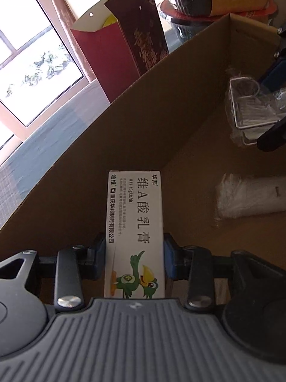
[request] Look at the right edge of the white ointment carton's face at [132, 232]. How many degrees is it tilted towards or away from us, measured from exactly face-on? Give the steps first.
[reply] Normal (right, down, forward): (-0.01, -0.46, -0.89)
Result: towards by 3°
